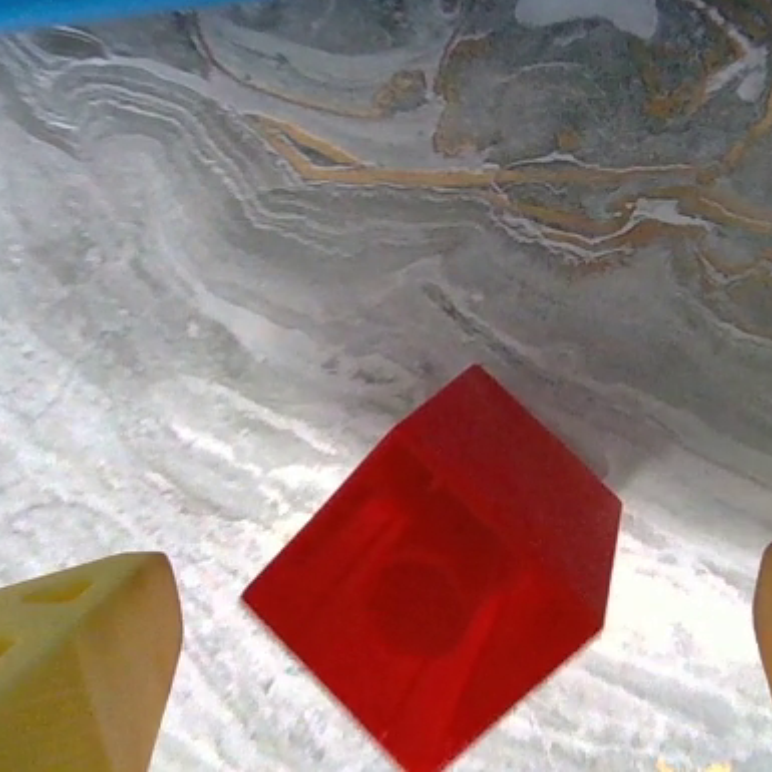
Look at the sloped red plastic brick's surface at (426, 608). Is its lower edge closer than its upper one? no
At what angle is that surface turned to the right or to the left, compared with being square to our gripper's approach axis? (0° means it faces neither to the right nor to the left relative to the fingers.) 15 degrees to the left
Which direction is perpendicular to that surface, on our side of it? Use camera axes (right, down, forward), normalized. x=-0.32, y=0.09, z=-0.94
